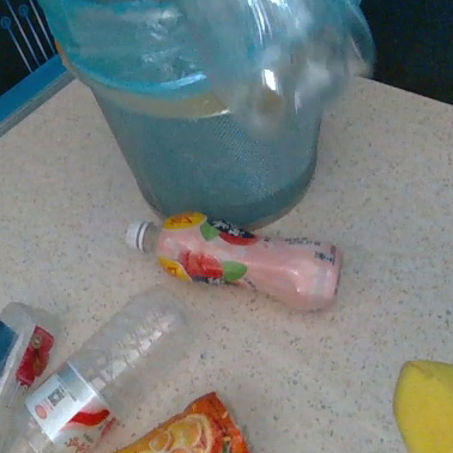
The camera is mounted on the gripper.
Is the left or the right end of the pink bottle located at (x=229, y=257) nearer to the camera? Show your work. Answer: Ends: left (x=127, y=232); right (x=338, y=284)
Axis, right to left (right, down, forward): (-0.95, -0.21, 0.21)
Result: The right end.
